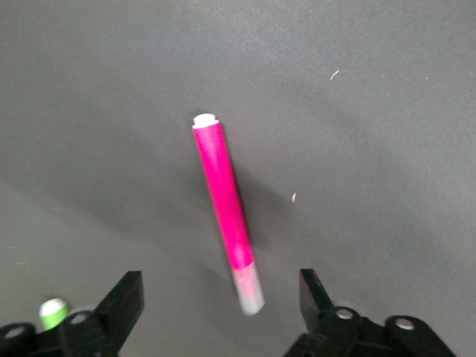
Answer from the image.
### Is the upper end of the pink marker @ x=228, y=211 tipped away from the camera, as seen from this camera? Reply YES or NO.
NO

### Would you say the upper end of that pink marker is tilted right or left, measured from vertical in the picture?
left

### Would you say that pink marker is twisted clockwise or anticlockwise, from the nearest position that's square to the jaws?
anticlockwise

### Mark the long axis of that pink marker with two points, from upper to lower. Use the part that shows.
x=203, y=113 and x=255, y=314

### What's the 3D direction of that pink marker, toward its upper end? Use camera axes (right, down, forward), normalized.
[-0.22, -0.94, -0.26]

